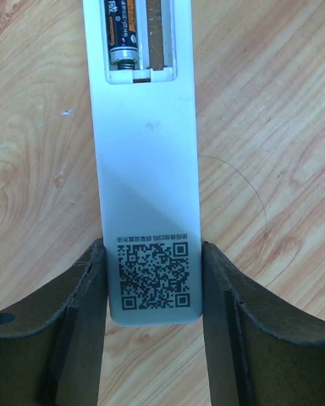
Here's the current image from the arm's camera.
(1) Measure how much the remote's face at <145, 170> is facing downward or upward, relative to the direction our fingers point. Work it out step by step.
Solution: Normal (right, down, forward): (0.03, 0.14, -0.99)
Fingers: (0.00, -0.77, 0.64)
Result: 43° up.
